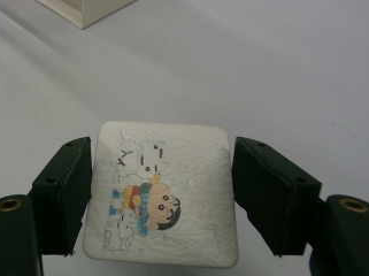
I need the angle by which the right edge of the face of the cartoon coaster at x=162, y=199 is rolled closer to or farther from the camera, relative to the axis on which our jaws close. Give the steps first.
Normal (right, down, forward): x=0.14, y=-0.44, z=-0.89
Line between the fingertips: x=0.98, y=0.01, z=0.18
Result: 2° closer

